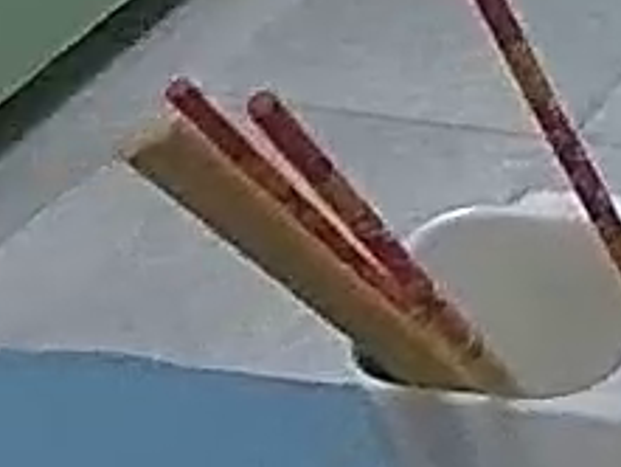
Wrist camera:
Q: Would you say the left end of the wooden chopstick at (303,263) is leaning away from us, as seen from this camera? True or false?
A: false
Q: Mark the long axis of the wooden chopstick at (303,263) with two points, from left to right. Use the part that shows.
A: (146,126) and (461,397)
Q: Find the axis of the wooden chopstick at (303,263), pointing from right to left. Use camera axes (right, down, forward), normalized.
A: x=-0.60, y=-0.53, z=-0.60
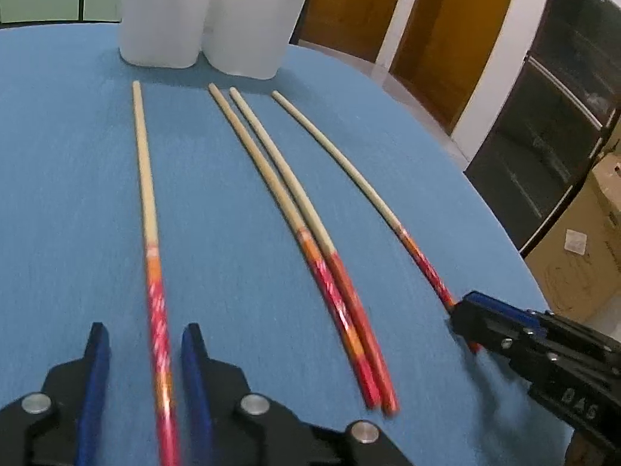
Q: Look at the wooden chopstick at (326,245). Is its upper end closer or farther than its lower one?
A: farther
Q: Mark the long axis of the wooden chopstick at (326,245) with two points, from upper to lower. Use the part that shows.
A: (231,87) and (395,413)
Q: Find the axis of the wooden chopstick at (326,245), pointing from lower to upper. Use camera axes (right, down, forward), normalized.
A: x=-0.39, y=-0.75, z=0.53
